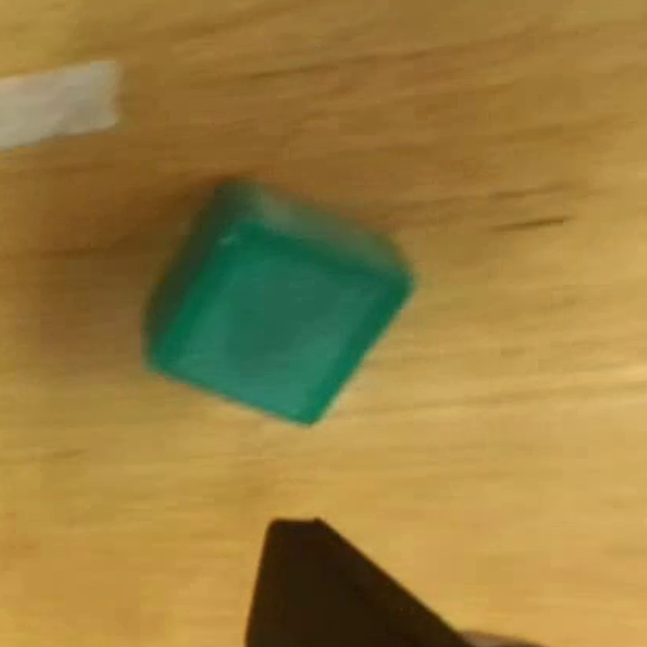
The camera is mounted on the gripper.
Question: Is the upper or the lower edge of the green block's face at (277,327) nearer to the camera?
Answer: The upper edge

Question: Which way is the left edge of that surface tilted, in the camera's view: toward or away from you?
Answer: Toward me

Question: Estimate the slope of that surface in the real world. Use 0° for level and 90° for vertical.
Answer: 2 degrees

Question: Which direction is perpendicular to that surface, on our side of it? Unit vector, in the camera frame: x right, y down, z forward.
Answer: x=0.18, y=0.38, z=-0.91

